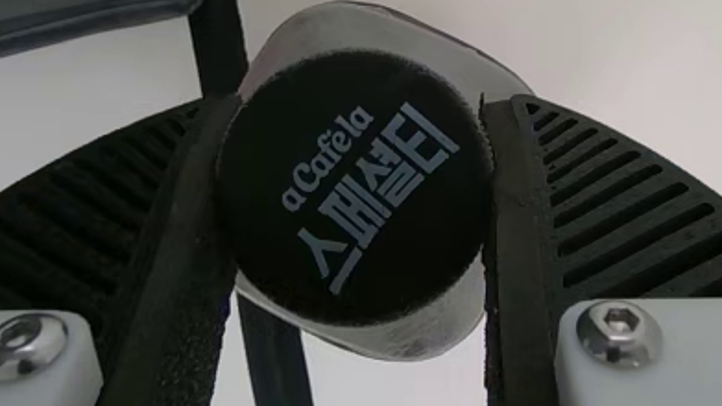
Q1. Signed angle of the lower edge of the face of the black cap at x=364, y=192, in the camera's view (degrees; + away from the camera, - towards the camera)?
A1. 9

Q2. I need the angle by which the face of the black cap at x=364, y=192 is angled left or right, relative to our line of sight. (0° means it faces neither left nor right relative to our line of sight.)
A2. left by 5°

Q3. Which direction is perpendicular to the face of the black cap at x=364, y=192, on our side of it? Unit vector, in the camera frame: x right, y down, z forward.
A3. x=-0.09, y=0.17, z=-0.98

